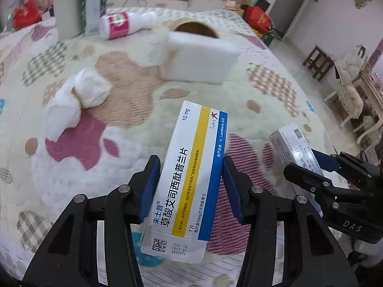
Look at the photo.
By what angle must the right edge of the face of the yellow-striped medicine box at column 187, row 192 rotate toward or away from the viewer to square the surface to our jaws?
turn it 10 deg toward the viewer
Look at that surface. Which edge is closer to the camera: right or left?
the left edge
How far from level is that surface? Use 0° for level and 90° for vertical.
3 deg
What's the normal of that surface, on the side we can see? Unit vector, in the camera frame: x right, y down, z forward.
x=0.20, y=-0.43, z=-0.88
